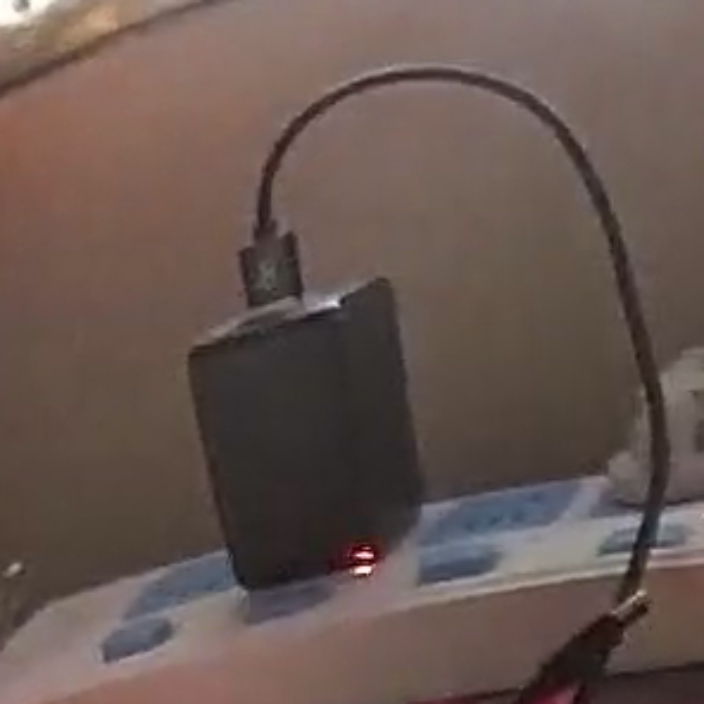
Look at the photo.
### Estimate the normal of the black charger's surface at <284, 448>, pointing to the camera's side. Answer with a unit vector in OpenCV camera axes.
x=-0.08, y=0.18, z=-0.98

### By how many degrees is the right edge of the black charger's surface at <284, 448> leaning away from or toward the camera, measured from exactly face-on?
Toward by 7°.

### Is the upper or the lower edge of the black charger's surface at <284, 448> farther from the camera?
Lower.

